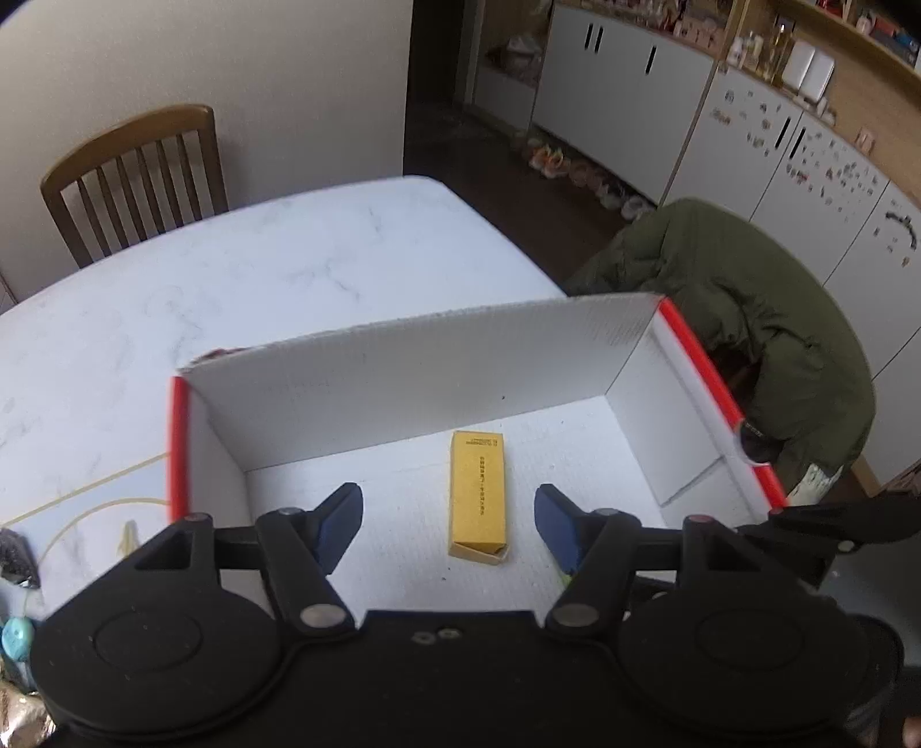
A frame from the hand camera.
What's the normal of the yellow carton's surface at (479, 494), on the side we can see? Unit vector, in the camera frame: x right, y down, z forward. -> [0.08, -0.58, -0.81]
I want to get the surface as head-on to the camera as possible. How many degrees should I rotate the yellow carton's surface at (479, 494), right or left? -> turn it left by 8°
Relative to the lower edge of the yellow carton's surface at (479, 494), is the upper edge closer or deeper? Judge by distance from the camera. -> deeper
